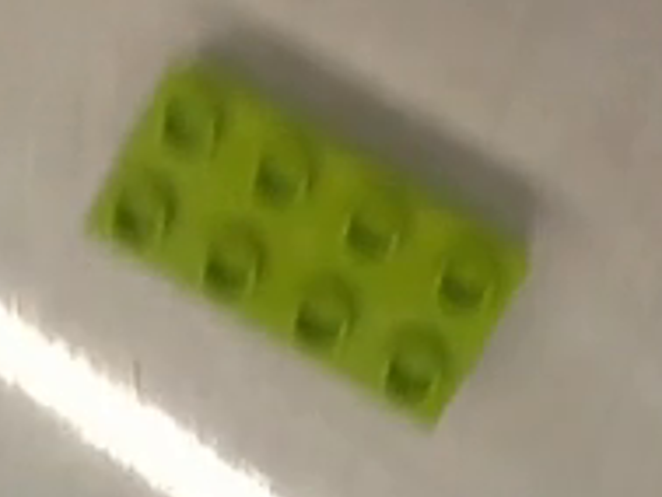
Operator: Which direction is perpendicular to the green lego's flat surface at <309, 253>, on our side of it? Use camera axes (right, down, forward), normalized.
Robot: [-0.09, 0.15, -0.98]
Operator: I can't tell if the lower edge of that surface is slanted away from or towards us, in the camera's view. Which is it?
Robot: away from us
